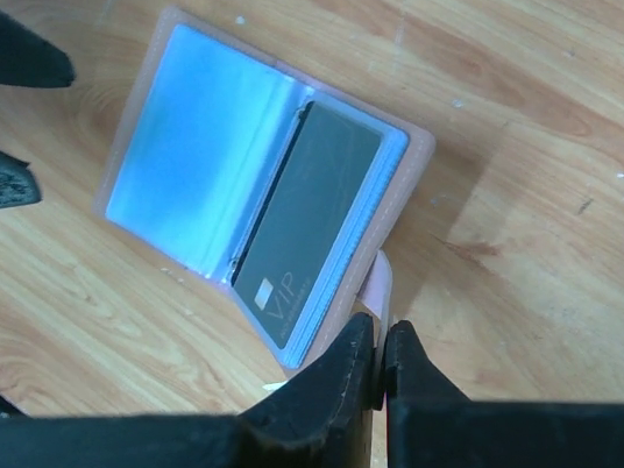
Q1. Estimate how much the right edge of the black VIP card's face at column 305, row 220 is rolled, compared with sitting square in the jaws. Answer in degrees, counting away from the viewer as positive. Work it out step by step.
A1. Normal (right, down, forward): x=-0.78, y=-0.21, z=-0.60
Line between the fingertips: x=0.98, y=-0.01, z=-0.19
Result: -40

